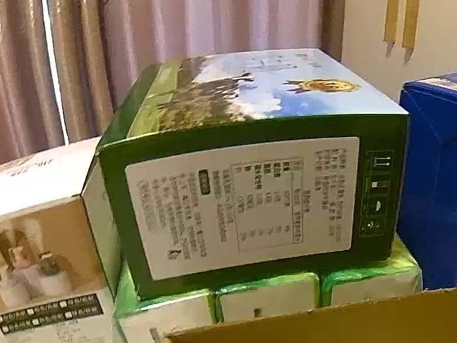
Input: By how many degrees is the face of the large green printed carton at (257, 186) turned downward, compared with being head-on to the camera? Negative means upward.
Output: 25
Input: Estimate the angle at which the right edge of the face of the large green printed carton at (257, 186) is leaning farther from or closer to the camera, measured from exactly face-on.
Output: 8 degrees farther from the camera
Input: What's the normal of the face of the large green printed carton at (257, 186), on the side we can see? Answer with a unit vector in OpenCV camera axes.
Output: x=0.07, y=0.39, z=-0.92
